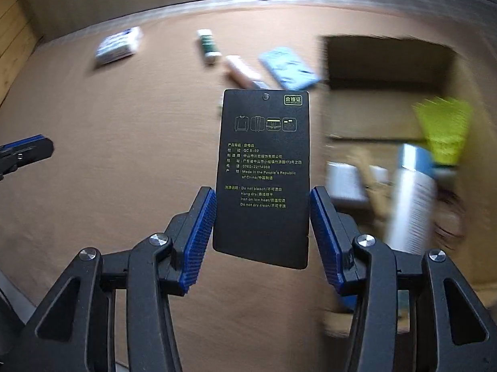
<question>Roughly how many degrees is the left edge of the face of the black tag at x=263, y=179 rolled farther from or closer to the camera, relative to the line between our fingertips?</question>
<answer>4° farther from the camera</answer>
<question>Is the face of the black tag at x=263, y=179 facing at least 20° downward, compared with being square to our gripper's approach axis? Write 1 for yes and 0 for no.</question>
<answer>0</answer>
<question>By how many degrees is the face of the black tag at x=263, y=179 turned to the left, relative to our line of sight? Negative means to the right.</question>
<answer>3</answer>
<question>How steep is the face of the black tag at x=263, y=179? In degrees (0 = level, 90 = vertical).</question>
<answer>10°</answer>
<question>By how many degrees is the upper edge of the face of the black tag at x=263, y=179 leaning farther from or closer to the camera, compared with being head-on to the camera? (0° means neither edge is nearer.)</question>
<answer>9° farther from the camera</answer>
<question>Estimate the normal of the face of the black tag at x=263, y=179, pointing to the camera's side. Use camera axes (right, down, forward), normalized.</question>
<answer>(-0.12, -0.13, -0.98)</answer>
